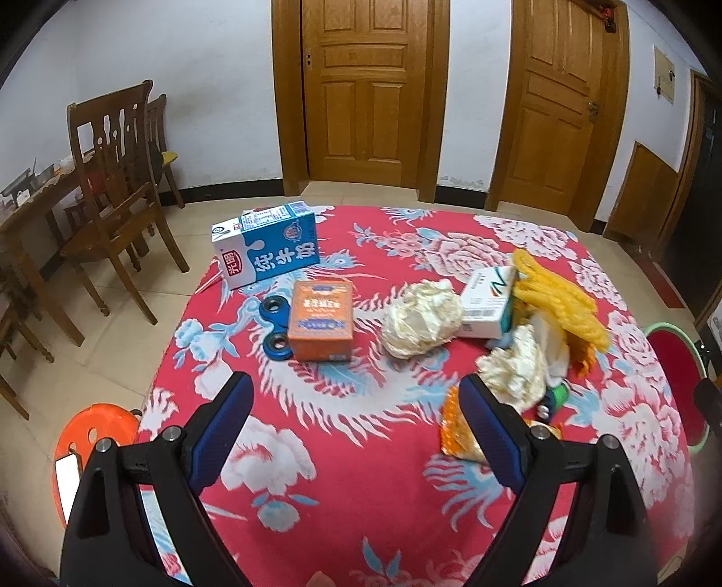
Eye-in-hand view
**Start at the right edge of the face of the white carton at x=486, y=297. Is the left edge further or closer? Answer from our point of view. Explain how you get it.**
Normal (right, down, forward): x=-0.43, y=-0.83, z=-0.37
Result: further

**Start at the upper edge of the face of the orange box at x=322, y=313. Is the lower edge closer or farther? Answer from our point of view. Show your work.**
Normal (right, down, forward): x=0.06, y=-0.50, z=-0.86
Result: closer

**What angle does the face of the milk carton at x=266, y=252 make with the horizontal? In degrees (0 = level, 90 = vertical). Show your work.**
Normal (right, down, forward): x=0.45, y=0.60, z=-0.66
Up: x=0.00, y=-0.73, z=-0.69
Result: 89 degrees

